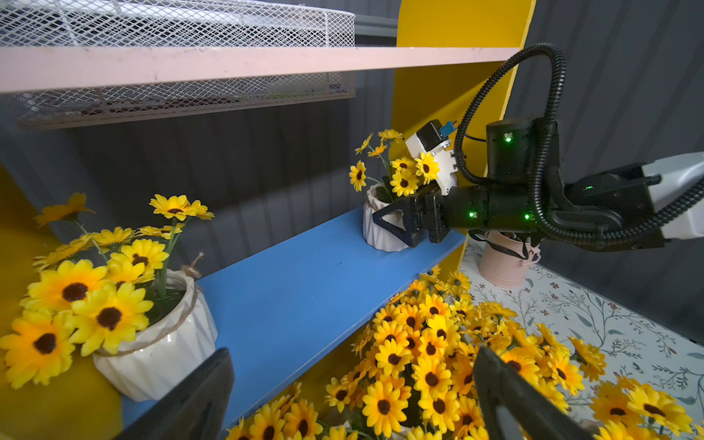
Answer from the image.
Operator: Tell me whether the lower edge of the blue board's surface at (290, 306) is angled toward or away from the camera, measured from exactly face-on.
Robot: toward
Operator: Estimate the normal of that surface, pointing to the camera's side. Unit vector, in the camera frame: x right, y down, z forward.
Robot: x=0.01, y=-0.85, z=-0.53
